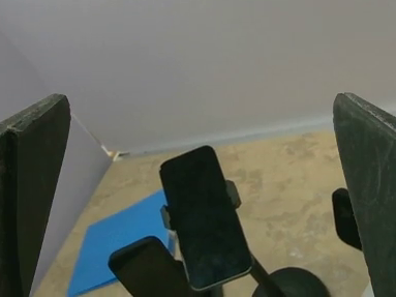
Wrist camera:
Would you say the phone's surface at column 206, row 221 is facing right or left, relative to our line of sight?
left
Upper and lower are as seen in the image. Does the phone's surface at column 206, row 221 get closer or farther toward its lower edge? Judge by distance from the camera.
closer
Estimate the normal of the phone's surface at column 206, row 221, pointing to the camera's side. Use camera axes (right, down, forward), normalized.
x=-0.27, y=-0.32, z=-0.91
